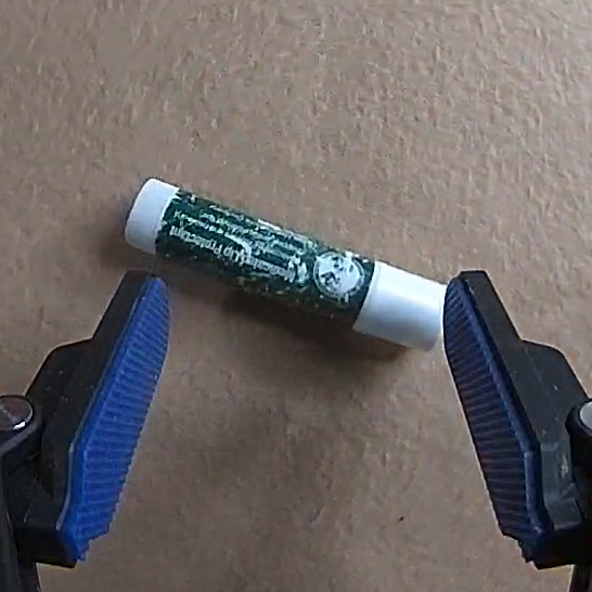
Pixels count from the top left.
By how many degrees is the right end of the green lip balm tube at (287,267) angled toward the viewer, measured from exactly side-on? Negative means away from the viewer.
-1
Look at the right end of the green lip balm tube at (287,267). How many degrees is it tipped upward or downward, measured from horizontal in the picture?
down by 20°
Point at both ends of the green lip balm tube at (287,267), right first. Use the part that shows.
(445,321) and (131,207)
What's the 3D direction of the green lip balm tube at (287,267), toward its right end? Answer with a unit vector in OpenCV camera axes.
(0.94, 0.34, 0.05)
